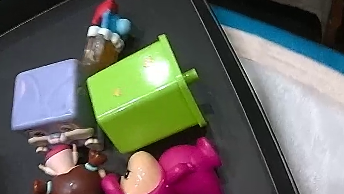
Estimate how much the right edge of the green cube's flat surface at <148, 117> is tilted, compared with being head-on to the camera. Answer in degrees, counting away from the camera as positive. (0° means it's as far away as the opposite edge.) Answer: 3
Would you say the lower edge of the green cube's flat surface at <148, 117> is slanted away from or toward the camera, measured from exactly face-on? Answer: Away
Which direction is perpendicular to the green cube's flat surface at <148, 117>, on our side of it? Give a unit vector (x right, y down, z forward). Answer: (0.10, 0.52, -0.85)
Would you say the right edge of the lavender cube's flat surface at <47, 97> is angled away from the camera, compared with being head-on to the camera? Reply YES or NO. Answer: NO
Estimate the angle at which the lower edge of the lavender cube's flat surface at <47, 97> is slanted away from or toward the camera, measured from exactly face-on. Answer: 26 deg toward
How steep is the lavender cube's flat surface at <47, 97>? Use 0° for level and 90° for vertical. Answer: 4 deg
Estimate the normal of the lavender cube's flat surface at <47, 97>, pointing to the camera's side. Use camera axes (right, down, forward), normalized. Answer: (-0.20, -0.39, -0.90)
